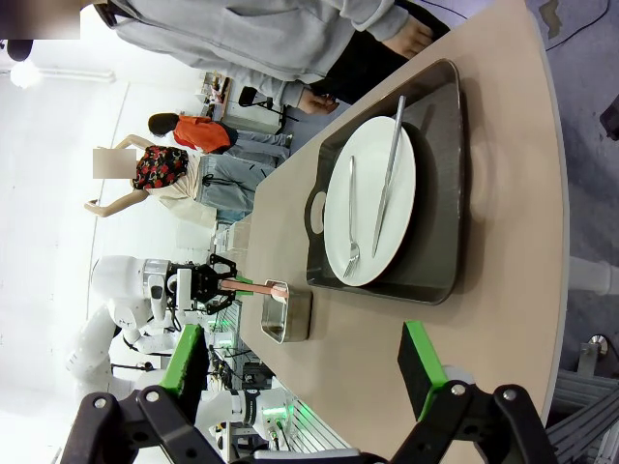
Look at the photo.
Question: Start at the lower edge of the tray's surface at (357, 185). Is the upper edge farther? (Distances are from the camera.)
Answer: Yes.

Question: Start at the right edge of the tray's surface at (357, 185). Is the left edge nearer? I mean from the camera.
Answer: No.

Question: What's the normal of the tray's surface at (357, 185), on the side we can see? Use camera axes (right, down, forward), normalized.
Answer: x=-0.89, y=-0.13, z=-0.43

